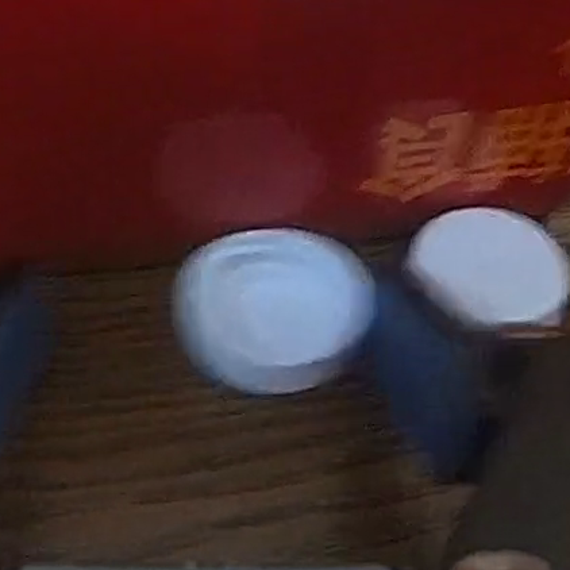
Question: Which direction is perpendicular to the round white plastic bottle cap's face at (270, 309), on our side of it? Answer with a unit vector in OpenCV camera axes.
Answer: x=0.06, y=-0.56, z=-0.83

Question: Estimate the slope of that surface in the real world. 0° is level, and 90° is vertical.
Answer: 8 degrees

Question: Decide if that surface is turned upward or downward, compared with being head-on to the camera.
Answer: up

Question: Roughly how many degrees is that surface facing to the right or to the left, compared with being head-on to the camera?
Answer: 3 degrees right

